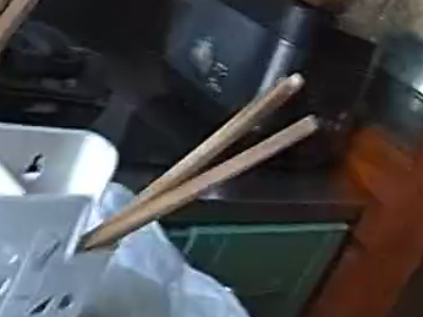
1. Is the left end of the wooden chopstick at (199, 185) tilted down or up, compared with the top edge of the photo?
down
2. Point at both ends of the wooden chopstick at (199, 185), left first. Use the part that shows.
(76, 247) and (318, 119)
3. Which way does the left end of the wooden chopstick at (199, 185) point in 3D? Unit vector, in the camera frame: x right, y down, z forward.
(-0.89, 0.45, -0.02)
